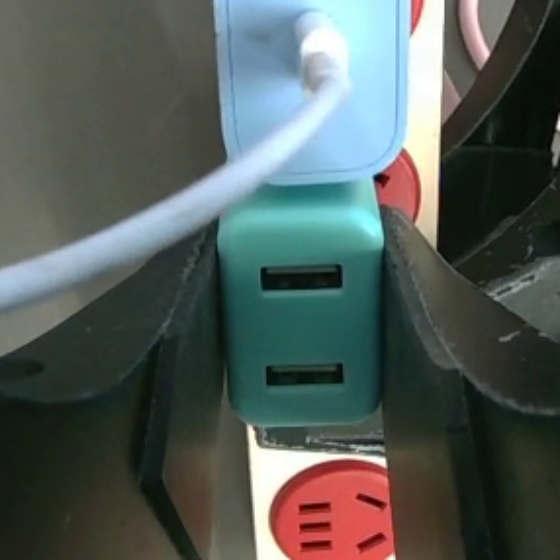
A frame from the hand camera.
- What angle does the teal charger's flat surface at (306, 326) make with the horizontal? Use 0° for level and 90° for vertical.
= 40 degrees
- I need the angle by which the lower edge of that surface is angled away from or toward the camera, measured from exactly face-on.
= 34 degrees away
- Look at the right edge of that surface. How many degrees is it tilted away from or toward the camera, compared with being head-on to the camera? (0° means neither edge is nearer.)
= 2 degrees away
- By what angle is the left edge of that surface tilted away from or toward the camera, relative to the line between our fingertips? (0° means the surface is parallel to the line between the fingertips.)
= 2 degrees toward
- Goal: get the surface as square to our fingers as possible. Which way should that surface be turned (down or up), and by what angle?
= turn it 30 degrees down
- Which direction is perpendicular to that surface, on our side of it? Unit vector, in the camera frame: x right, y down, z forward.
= x=0.00, y=0.52, z=-0.86
